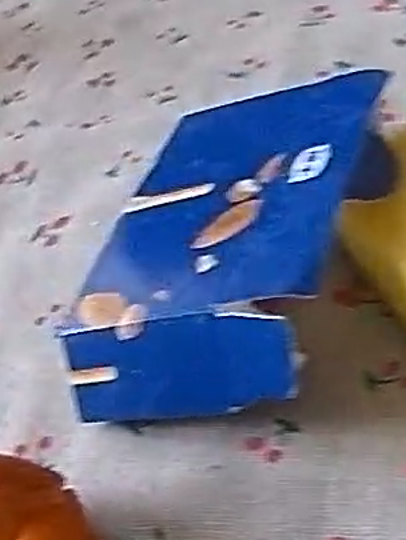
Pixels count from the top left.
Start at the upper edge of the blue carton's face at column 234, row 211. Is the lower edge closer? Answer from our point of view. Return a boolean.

True

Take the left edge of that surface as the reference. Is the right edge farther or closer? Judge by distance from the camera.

Closer.

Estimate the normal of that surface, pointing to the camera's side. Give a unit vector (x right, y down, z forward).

[-0.50, -0.68, -0.54]

